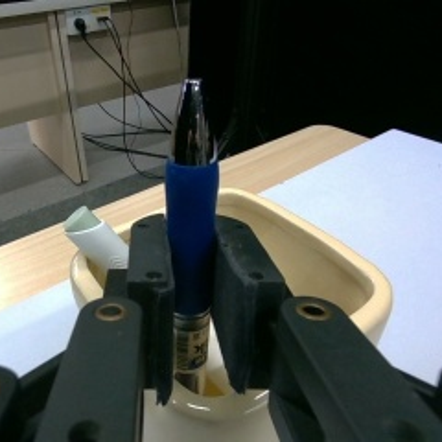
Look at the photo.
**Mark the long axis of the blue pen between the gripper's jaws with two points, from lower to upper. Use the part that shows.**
192,391 and 192,79

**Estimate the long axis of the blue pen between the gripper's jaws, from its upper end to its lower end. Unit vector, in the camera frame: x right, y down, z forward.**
(-0.02, 0.95, 0.31)

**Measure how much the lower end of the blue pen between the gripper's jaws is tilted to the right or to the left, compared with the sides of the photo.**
0 degrees

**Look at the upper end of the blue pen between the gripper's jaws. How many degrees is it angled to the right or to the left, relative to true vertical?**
0 degrees

